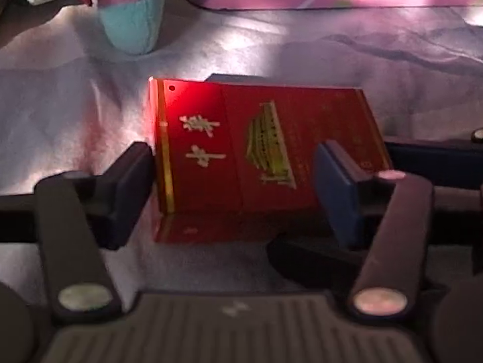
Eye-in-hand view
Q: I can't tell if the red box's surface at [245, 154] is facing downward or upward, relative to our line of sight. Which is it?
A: Up
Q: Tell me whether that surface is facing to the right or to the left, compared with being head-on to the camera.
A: Right
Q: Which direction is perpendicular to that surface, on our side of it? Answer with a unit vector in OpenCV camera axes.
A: (0.23, -0.45, -0.86)
